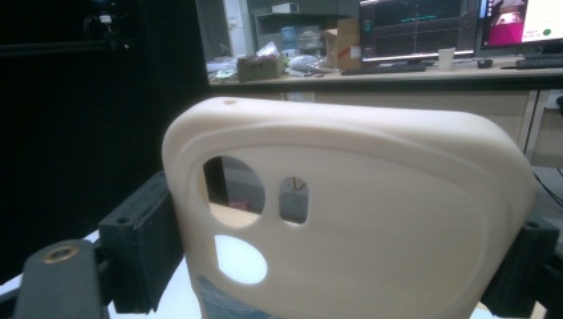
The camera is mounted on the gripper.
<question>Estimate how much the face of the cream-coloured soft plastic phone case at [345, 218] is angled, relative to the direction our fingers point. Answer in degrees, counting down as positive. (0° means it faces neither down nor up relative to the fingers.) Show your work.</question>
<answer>Normal (right, down, forward): (-0.25, 0.34, -0.91)
Fingers: (0.00, -0.31, 0.95)
Result: 3</answer>
